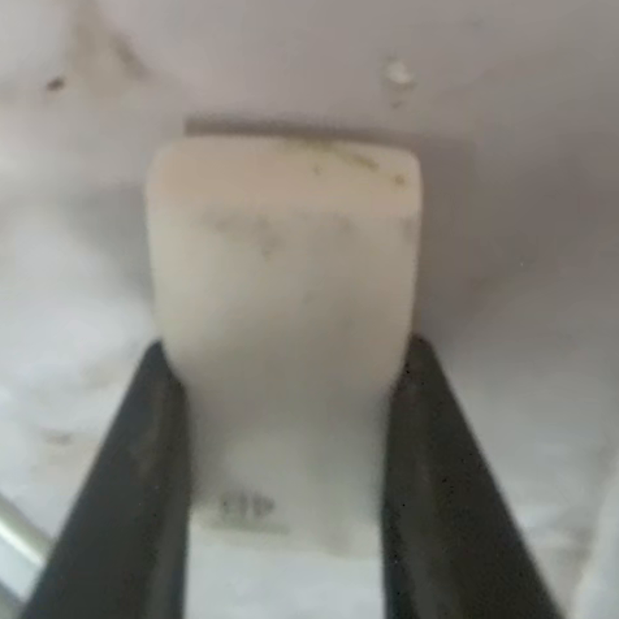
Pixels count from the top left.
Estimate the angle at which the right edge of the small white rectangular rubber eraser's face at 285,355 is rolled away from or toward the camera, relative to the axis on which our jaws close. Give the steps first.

Normal (right, down, forward): x=-0.08, y=0.65, z=-0.75
Line between the fingertips: x=1.00, y=0.00, z=0.02
Result: 5 degrees toward

